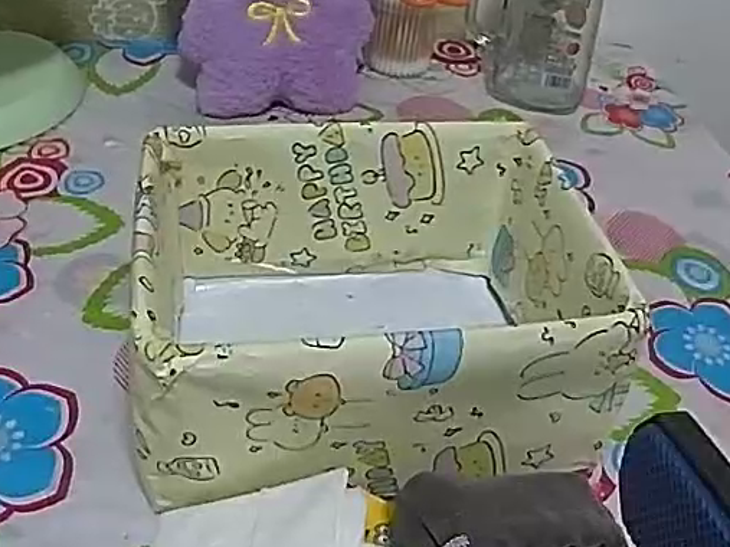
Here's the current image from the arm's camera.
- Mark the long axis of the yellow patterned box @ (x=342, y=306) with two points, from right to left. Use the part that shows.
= (x=505, y=297) and (x=178, y=311)
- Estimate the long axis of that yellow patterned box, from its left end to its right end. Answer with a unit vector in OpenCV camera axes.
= (0.98, -0.04, 0.20)
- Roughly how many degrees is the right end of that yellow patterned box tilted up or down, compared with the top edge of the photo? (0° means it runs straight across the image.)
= 2° up.
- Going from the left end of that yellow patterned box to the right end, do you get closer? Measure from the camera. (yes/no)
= No.
